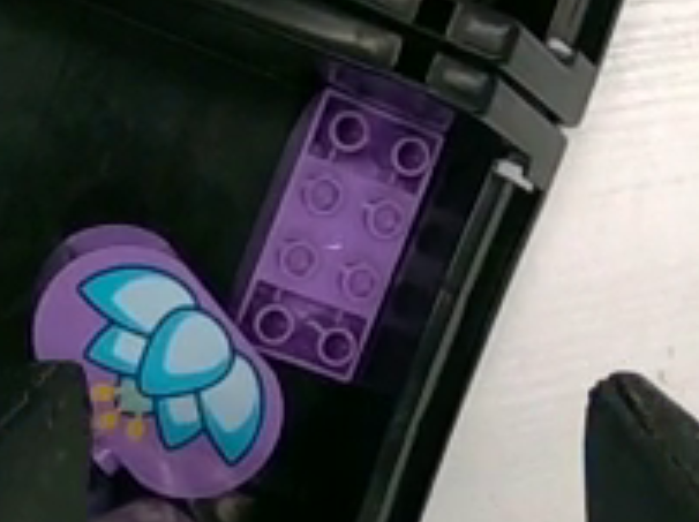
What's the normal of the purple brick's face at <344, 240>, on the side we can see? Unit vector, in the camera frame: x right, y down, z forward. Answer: x=0.22, y=0.09, z=-0.97
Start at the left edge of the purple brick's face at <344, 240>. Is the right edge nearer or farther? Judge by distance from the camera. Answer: Farther
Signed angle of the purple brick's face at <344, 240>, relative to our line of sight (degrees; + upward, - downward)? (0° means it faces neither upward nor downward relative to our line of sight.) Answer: -4
